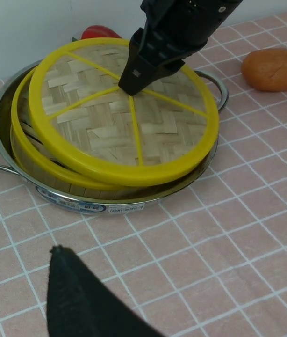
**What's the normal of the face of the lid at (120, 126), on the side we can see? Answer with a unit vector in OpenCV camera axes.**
[0.32, -0.50, -0.80]

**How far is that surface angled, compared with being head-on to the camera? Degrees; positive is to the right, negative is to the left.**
20

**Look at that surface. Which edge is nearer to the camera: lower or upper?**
The lower edge

